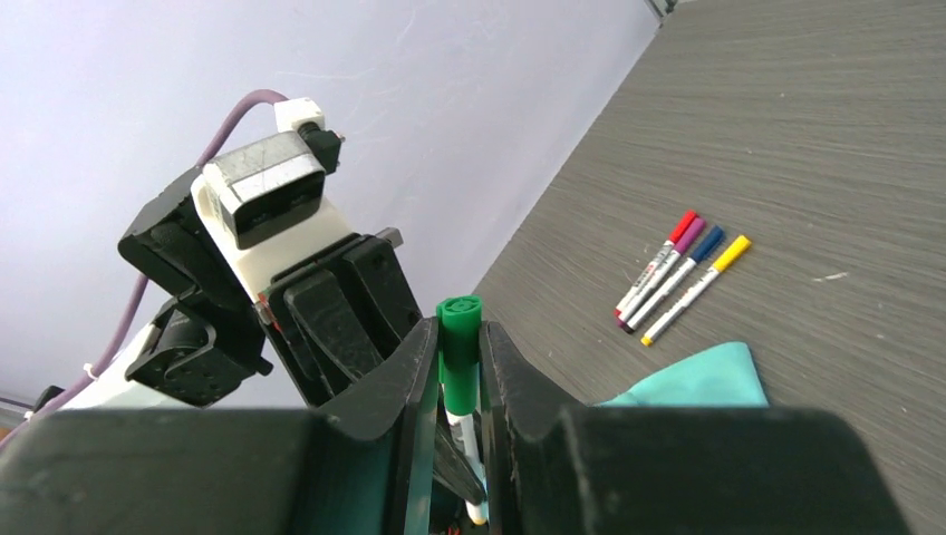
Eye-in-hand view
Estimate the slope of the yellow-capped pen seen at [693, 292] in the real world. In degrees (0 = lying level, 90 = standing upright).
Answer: 0 degrees
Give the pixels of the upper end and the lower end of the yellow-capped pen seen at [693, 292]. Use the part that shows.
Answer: [747, 238] and [642, 343]
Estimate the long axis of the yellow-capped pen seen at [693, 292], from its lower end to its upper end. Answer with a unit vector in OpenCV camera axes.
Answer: x=0.63, y=-0.75, z=-0.21
